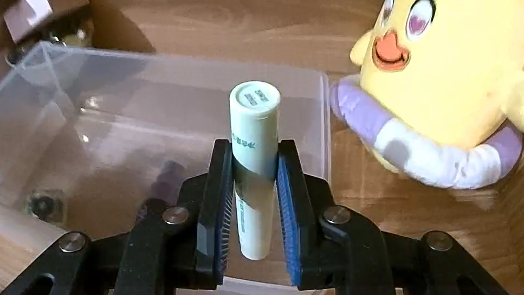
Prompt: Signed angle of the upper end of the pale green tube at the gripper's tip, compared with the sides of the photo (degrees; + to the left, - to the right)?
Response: 1

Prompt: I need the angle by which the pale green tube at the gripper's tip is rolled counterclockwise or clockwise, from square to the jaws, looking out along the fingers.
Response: 2 deg counterclockwise

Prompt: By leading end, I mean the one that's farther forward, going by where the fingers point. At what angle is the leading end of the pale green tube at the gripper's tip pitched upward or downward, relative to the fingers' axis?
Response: 74 deg downward

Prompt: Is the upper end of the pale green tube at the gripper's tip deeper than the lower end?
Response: No

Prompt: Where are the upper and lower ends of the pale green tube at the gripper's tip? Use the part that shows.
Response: (254, 81) and (257, 260)

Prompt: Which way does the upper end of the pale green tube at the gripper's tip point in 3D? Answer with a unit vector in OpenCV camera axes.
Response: [0.00, -0.72, -0.69]

